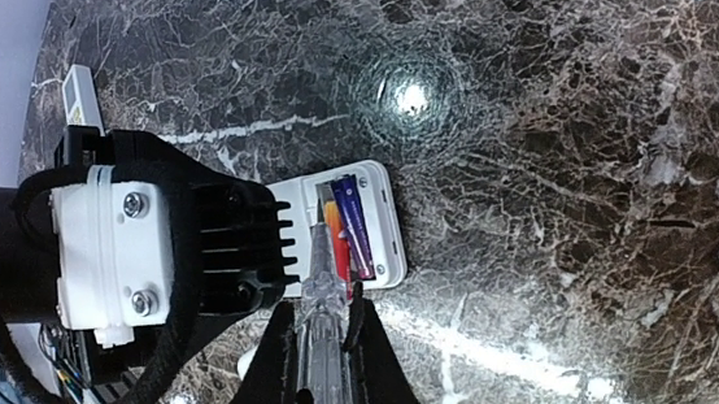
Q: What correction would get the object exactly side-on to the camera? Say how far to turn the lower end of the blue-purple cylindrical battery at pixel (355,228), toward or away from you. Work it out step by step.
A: Ends: lower (369,279); upper (342,176)
Axis, upper to lower (right, down, forward): x=0.26, y=0.96, z=-0.13
Result: Turn it 4° away from me.
